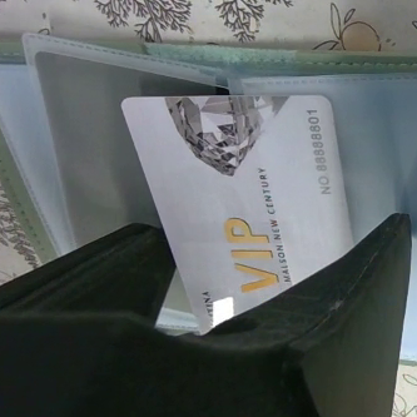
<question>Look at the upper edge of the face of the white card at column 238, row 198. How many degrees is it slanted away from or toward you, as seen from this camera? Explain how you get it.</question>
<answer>Normal (right, down, forward): (-0.42, 0.50, -0.75)
Result: 32 deg toward.</answer>
